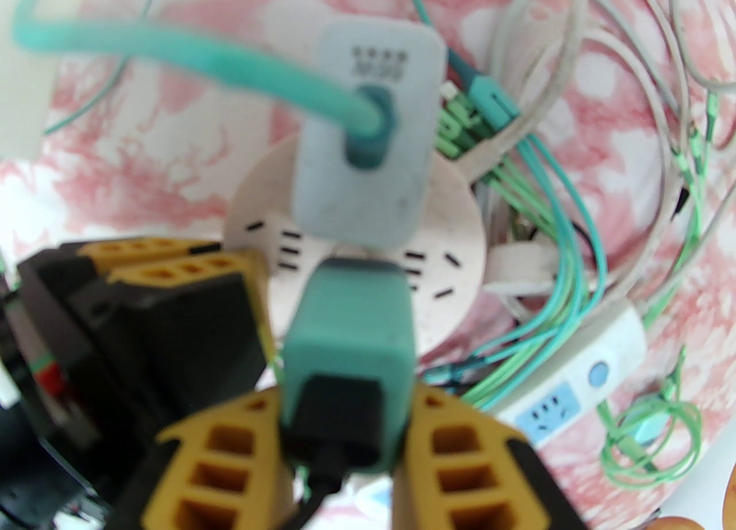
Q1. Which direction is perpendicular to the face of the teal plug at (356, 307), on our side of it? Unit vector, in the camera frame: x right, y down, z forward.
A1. [0.11, -0.94, -0.33]

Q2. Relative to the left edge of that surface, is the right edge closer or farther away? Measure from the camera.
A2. Farther away

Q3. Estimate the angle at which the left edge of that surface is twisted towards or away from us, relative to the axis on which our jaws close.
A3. 6 degrees towards

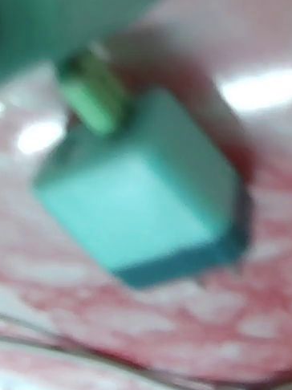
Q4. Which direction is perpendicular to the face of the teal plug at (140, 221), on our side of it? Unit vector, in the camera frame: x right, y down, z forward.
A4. [-0.17, 0.68, -0.72]

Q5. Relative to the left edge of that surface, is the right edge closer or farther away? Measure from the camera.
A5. Closer

